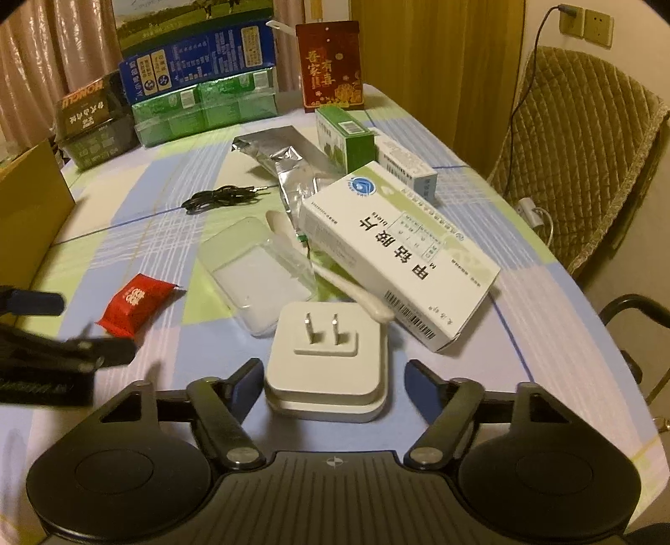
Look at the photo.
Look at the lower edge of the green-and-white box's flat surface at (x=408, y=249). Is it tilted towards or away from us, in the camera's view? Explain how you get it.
Normal (right, down, forward): [0.16, -0.49, -0.86]
Result: towards us

